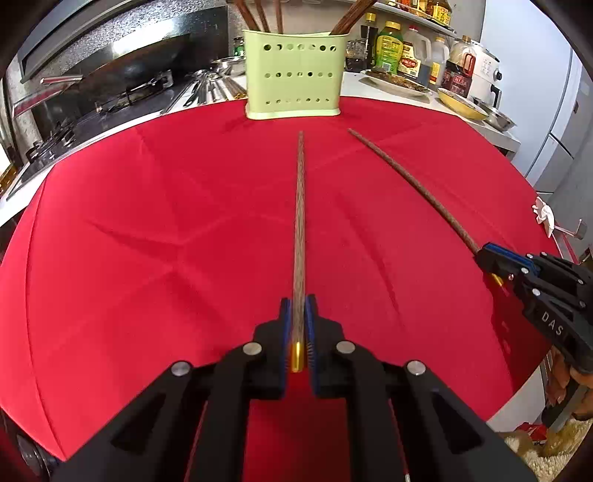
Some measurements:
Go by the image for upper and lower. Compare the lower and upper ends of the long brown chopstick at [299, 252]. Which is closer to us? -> lower
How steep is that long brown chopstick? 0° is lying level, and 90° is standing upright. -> 2 degrees
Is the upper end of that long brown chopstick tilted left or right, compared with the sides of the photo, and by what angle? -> right by 1 degree
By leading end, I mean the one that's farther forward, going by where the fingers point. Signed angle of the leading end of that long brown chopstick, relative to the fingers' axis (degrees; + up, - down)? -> 38
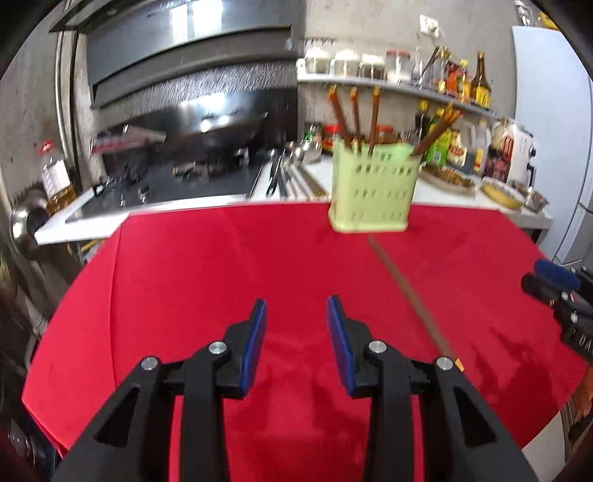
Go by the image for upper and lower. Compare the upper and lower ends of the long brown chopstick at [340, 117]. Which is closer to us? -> upper
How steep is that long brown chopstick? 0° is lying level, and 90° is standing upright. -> 53 degrees
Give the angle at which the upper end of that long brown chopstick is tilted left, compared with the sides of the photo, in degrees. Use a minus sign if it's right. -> 17
